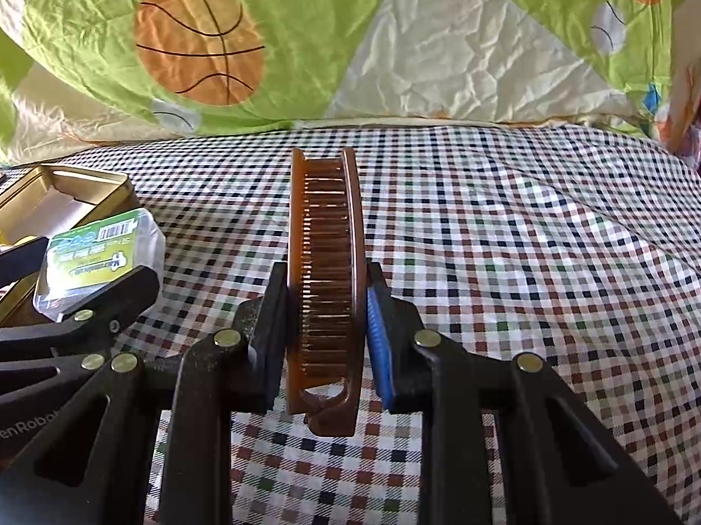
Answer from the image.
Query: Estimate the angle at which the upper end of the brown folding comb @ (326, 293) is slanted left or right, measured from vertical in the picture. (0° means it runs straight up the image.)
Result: 0 degrees
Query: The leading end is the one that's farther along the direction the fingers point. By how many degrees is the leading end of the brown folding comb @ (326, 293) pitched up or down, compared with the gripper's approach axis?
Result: Up by 56 degrees
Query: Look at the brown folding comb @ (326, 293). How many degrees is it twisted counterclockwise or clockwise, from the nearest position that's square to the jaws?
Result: 0 degrees
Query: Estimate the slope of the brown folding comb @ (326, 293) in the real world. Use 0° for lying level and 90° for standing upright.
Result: 38 degrees
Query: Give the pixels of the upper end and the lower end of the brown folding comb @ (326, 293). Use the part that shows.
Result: (327, 148) and (325, 436)
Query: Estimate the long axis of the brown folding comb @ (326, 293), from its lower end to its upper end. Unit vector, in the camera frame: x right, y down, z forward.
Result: (-0.01, -0.99, 0.11)
